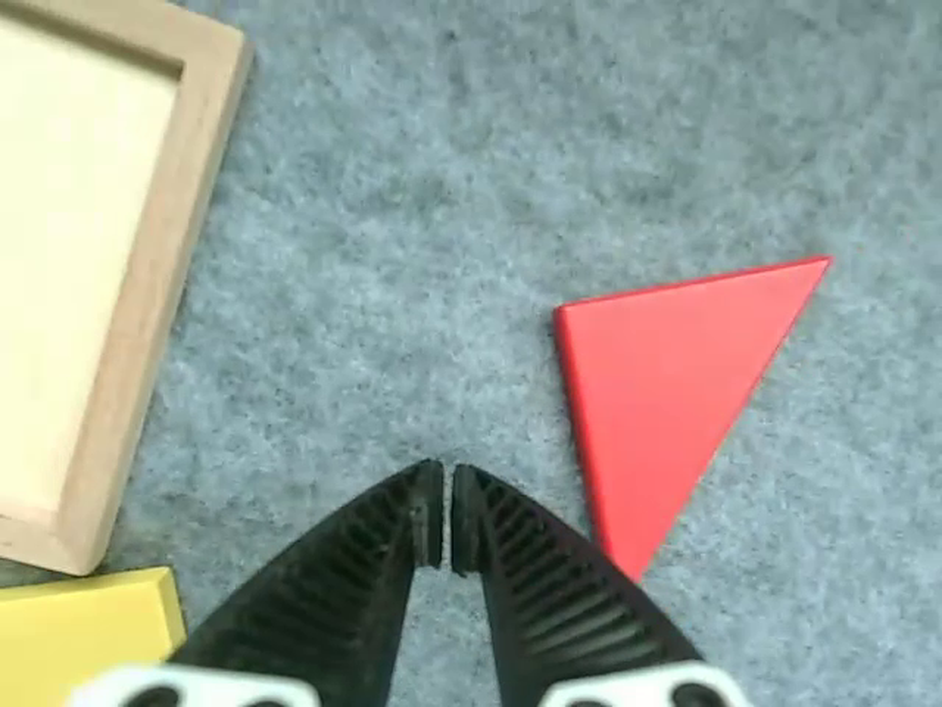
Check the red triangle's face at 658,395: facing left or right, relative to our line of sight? right
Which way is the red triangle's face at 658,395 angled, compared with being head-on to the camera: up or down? down
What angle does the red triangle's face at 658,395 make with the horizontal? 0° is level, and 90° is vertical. 2°
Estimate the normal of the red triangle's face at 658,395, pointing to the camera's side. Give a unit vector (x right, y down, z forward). (0.11, 0.11, -0.99)
